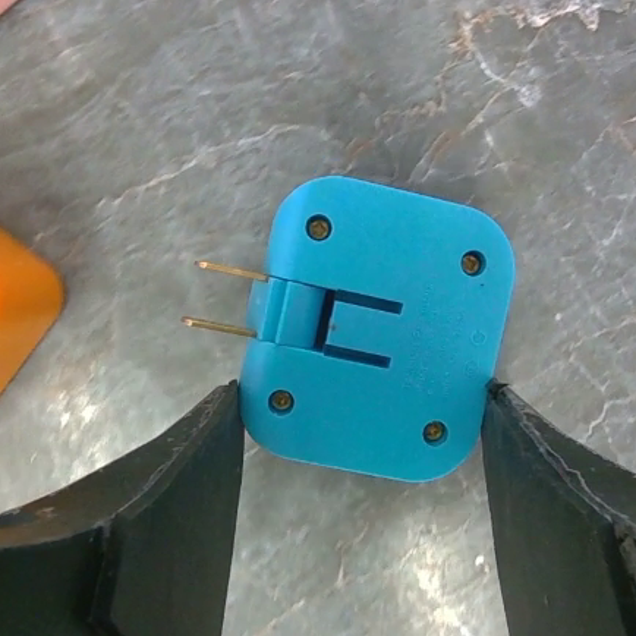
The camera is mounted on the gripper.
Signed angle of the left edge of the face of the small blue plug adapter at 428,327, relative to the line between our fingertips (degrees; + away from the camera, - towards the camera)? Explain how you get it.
Normal (right, down, forward): x=0.01, y=0.04, z=-1.00
Line between the fingertips: x=1.00, y=0.00, z=-0.09
Result: -6
